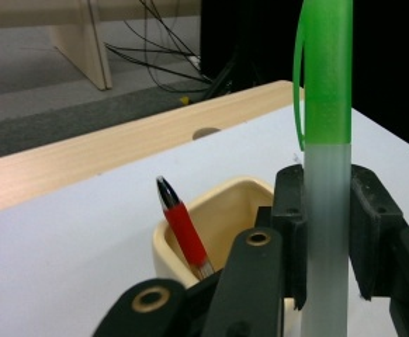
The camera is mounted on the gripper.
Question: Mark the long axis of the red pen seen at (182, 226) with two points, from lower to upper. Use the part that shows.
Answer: (206, 275) and (157, 176)

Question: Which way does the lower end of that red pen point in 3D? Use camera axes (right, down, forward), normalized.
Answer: x=0.35, y=0.88, z=0.32

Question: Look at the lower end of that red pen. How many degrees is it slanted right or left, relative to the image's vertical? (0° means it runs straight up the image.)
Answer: 26 deg right

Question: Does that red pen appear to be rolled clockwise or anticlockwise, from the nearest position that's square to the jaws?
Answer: anticlockwise

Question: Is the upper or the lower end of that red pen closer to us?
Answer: the upper end

